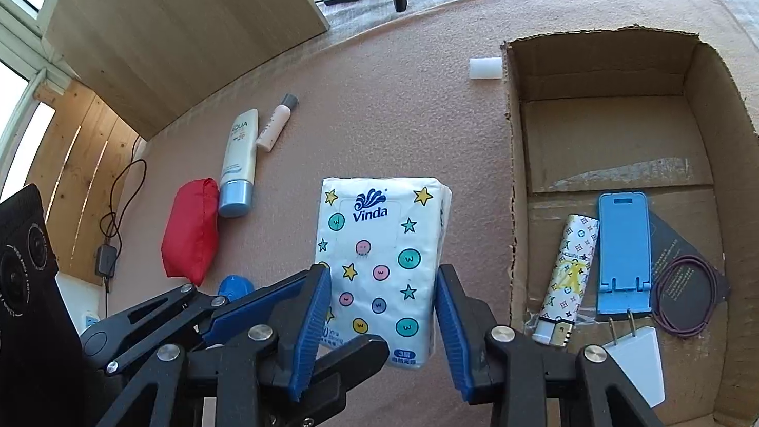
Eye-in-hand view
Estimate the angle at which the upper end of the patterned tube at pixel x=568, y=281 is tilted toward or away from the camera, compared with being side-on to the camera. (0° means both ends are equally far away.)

12 degrees away.

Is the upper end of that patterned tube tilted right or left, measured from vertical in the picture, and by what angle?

17 degrees right.

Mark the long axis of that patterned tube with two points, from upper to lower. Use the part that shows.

x=585, y=215 and x=546, y=345

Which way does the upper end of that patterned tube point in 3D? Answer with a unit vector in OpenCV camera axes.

(0.41, -0.89, 0.19)

